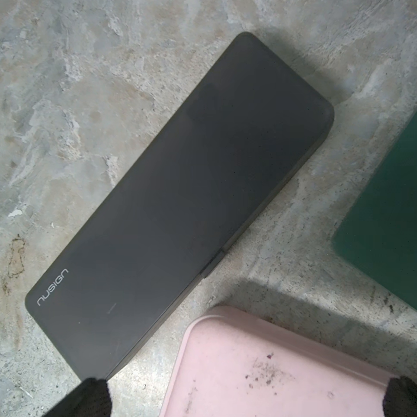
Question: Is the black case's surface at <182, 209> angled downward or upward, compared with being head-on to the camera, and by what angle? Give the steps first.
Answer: Normal (right, down, forward): x=-0.25, y=-0.10, z=-0.96
Result: up by 6 degrees

